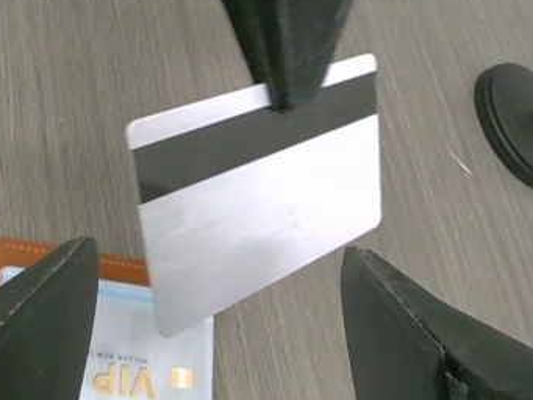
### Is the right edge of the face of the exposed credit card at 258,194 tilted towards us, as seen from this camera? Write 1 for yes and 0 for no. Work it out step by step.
Normal (right, down, forward): (0.70, 0.21, -0.69)
Result: 0

